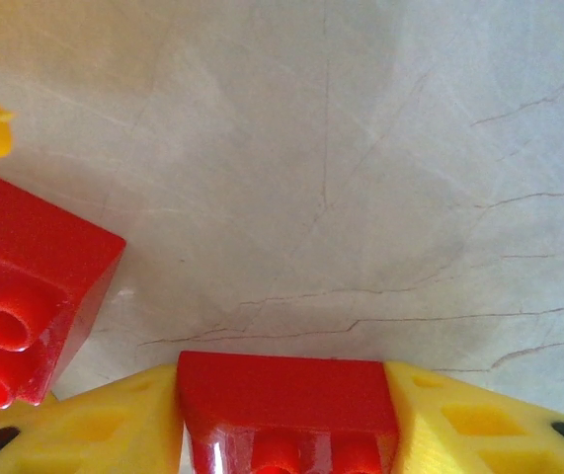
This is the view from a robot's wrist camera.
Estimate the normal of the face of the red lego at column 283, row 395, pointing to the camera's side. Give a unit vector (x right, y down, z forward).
[0.04, -0.82, -0.58]
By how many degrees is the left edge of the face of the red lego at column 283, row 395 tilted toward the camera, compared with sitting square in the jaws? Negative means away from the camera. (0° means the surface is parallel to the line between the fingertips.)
2
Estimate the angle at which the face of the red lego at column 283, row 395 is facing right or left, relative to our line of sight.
right by 3°
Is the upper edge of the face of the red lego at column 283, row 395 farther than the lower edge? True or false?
true
